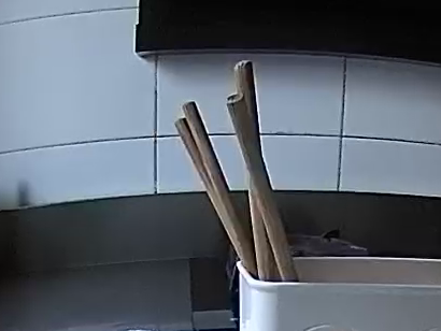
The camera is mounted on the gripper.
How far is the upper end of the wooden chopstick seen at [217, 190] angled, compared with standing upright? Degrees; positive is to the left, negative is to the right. 23
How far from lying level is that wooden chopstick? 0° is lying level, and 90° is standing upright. 63 degrees.
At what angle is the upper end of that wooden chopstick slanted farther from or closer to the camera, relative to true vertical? Farther by 16 degrees.
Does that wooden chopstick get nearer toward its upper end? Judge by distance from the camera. Nope.
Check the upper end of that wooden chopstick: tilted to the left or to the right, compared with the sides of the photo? Left.
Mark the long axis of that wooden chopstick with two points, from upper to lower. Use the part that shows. [180, 105] and [254, 276]
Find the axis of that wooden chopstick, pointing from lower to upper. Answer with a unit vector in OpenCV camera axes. (-0.38, -0.90, 0.20)
